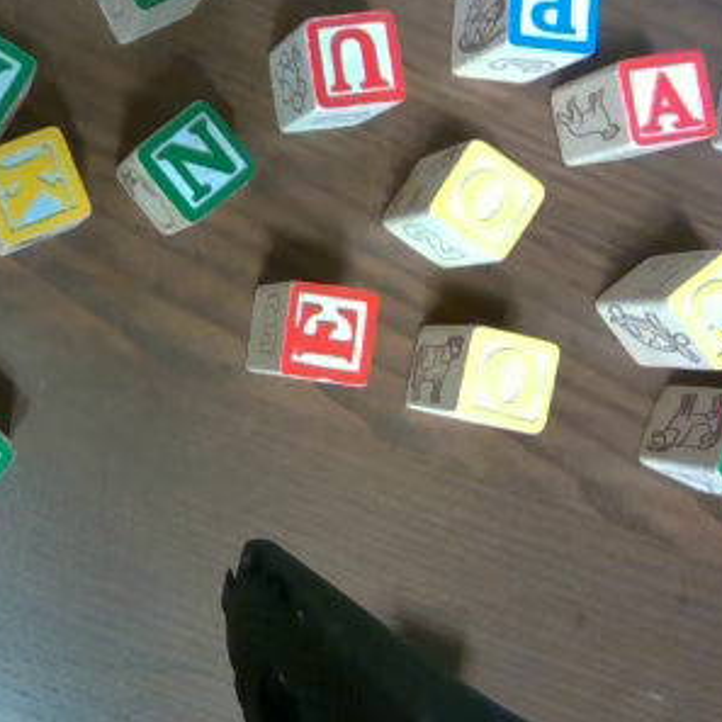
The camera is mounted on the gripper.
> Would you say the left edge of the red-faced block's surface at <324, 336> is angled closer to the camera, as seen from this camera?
yes
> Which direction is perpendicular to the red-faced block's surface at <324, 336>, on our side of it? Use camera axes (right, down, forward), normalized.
[0.46, 0.03, -0.89]
